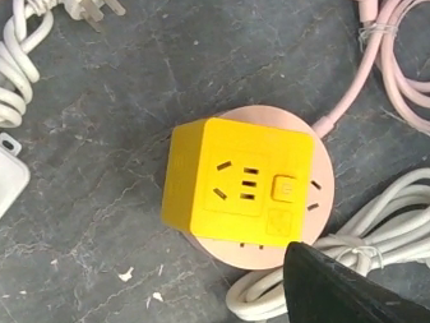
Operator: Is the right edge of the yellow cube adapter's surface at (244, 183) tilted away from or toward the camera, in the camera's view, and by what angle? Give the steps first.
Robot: Normal (right, down, forward): x=0.32, y=-0.03, z=-0.95
Result: 22 deg away from the camera
